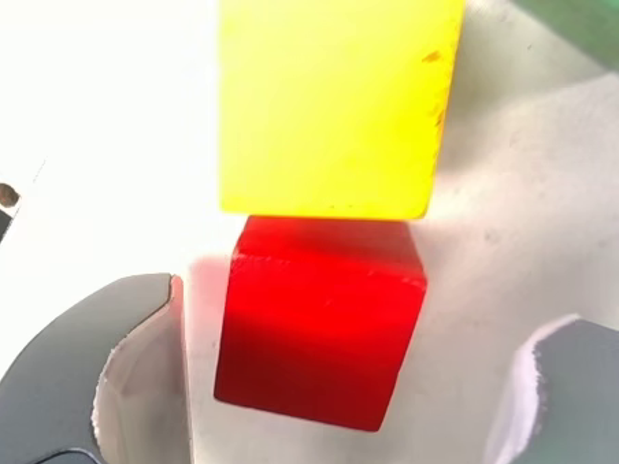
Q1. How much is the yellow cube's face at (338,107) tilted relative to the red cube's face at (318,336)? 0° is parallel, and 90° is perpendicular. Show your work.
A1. Normal (right, down, forward): [0.00, 0.30, -0.95]
Other normal: [0.02, 0.28, -0.96]
Result: 2 deg

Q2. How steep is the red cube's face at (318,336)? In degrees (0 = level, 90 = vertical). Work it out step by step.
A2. Normal (right, down, forward): [0.02, 0.28, -0.96]
Up: [-0.02, 0.31, -0.95]
Result: 3 deg

